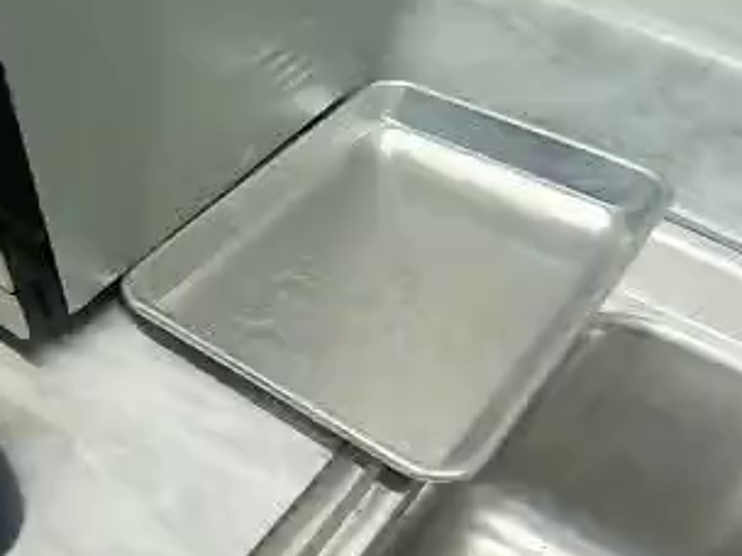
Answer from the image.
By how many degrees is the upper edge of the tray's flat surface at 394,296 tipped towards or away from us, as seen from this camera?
51° away
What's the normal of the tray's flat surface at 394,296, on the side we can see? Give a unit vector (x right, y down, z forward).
x=0.19, y=-0.78, z=-0.60
